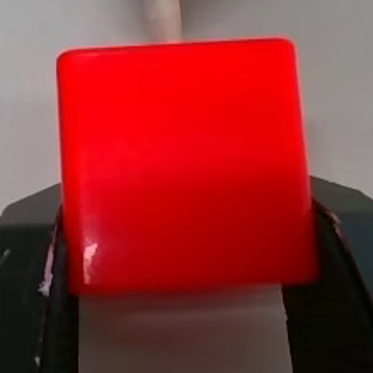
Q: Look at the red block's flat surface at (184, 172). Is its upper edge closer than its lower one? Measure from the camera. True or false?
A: false
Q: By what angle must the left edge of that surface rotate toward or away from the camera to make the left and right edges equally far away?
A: turn it 3 deg away from the camera
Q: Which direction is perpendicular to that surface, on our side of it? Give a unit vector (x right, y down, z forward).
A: [0.05, -0.15, -0.99]
